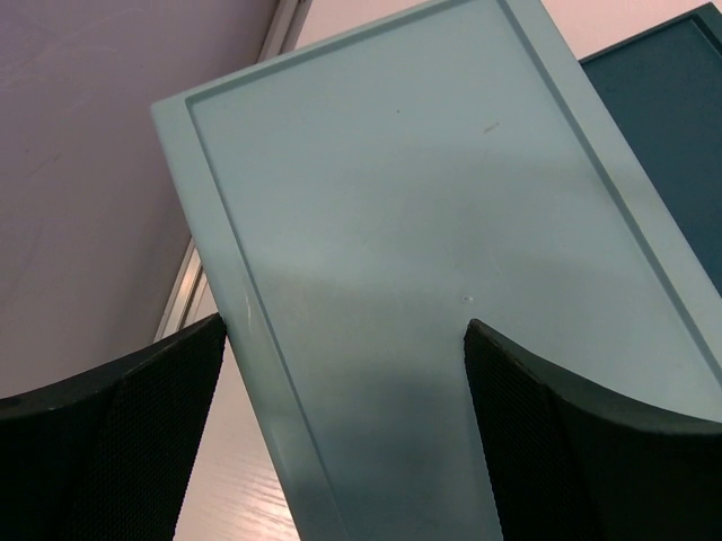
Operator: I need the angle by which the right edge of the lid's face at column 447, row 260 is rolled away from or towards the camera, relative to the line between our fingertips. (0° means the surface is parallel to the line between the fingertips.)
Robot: Away from the camera by 1 deg
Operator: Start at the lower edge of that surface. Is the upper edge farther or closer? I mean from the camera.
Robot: Farther
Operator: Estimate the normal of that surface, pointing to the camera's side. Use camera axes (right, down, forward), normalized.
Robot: (0.01, -0.25, -0.97)
